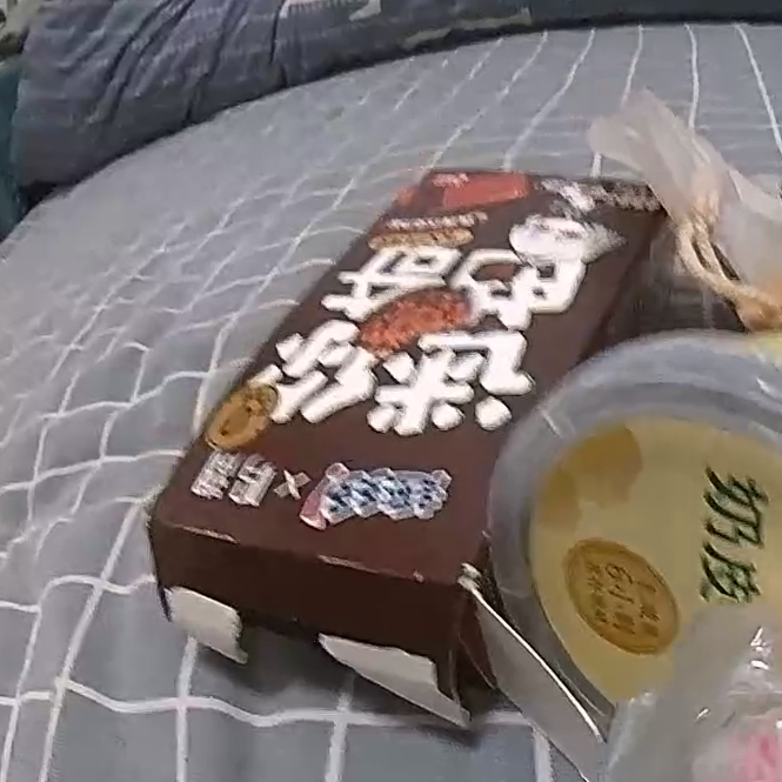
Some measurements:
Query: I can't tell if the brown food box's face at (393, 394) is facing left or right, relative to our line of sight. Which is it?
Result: Left.
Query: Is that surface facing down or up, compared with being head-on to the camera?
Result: Up.
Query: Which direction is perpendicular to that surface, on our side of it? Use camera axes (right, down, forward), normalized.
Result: x=-0.27, y=-0.73, z=-0.63
